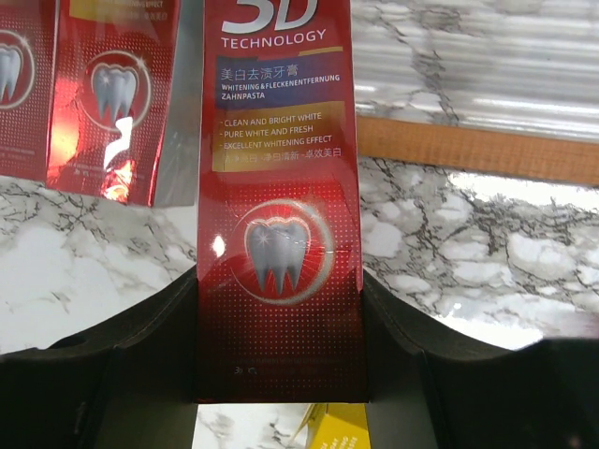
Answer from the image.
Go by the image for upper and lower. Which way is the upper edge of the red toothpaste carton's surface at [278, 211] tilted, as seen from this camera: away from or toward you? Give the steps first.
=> Normal (right, down, forward): (-0.08, -0.17, -0.98)
Result: Away from me.
